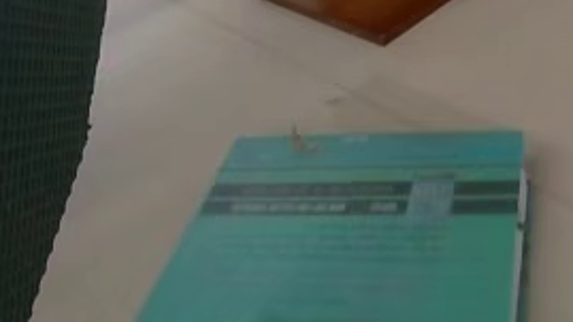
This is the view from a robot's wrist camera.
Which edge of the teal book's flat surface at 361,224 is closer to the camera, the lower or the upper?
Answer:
lower
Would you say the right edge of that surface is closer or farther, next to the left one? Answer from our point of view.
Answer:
closer
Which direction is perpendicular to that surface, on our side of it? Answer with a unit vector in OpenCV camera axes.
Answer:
(-0.26, -0.75, -0.61)
